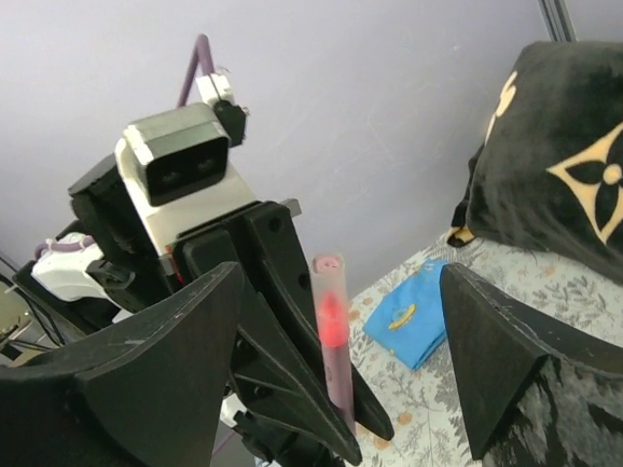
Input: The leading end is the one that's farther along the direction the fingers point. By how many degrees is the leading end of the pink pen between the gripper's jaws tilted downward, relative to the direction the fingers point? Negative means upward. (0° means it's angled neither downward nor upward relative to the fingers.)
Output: -74
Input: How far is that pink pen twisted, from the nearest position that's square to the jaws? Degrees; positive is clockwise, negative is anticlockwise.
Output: -3
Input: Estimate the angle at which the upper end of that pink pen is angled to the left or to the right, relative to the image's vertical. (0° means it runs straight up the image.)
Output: 6 deg left
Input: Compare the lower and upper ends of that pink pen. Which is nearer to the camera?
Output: Upper
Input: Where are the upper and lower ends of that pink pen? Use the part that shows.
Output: (x=325, y=254) and (x=344, y=434)
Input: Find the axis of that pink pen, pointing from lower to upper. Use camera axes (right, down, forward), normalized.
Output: x=-0.10, y=-0.80, z=-0.59
